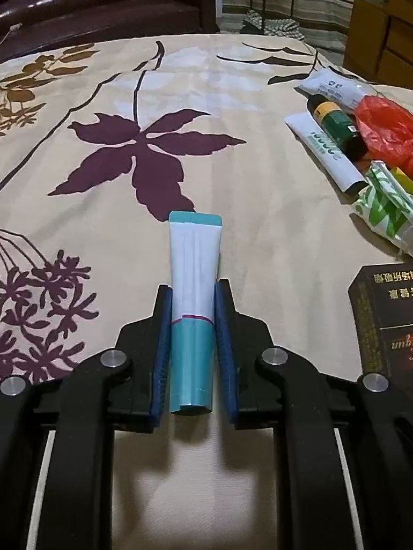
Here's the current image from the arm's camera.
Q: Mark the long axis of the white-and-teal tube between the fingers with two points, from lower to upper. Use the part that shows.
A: 193,415 and 192,211
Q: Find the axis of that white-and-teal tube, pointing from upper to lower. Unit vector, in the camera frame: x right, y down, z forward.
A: (0.03, 0.84, -0.55)
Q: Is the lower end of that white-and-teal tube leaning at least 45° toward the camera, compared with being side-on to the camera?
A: No
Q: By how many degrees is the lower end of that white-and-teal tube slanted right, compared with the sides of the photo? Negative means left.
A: 0
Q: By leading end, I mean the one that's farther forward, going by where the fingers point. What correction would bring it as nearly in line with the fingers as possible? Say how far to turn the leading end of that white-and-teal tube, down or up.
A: Turn it down by 31°
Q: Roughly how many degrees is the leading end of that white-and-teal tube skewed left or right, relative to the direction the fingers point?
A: 0°
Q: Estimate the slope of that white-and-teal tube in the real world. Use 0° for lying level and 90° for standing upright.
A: 1°
